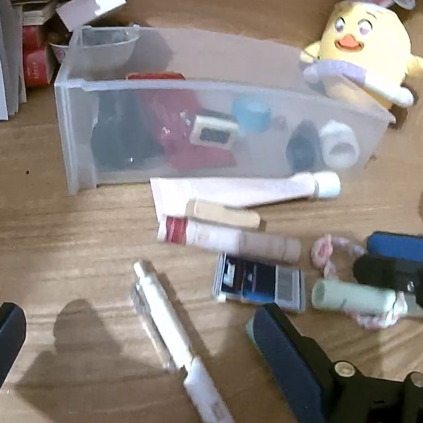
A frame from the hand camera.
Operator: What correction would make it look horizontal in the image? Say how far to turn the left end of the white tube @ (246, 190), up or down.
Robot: turn it up by 4°
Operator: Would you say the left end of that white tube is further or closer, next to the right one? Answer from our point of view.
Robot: closer
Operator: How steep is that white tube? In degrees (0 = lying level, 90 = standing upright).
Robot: 5°
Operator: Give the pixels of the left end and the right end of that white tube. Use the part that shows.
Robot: (151, 197) and (340, 185)
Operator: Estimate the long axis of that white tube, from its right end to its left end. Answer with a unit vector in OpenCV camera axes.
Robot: x=-0.97, y=0.08, z=-0.24
